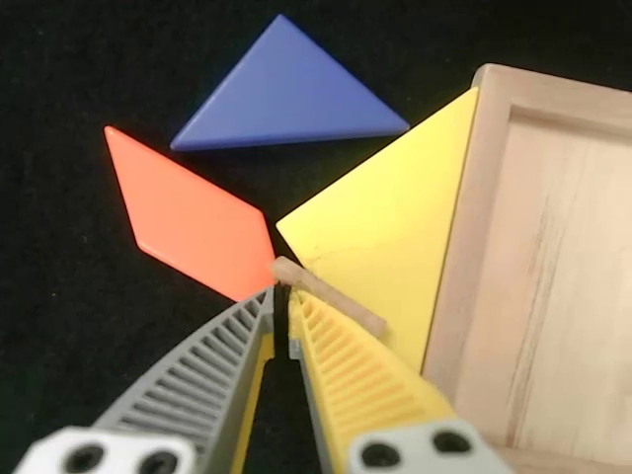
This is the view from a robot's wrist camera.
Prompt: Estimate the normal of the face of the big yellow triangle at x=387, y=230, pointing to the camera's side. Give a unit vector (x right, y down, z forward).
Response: x=0.06, y=0.03, z=-1.00

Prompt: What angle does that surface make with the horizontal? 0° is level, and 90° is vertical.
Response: 2°

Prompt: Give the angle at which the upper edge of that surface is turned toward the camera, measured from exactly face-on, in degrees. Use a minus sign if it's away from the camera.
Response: 1

